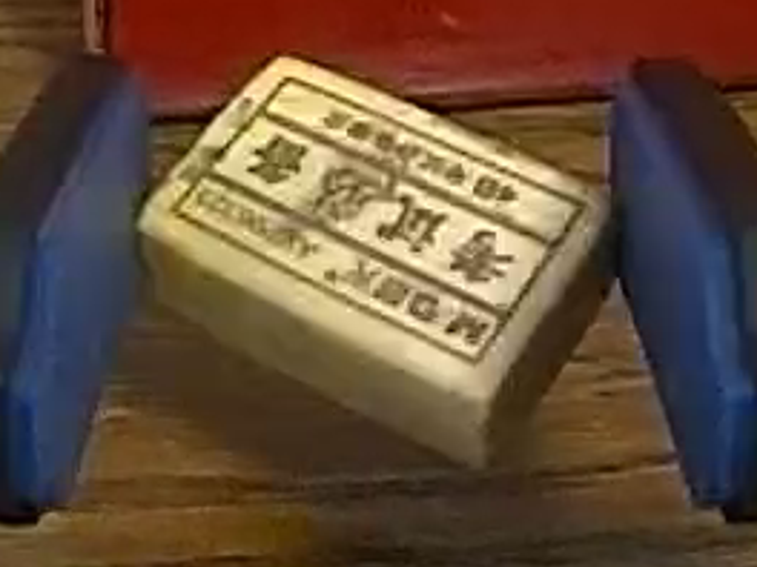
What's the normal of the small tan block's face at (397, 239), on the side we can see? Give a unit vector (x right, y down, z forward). x=-0.03, y=-0.53, z=-0.84
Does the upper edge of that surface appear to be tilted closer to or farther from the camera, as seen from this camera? farther
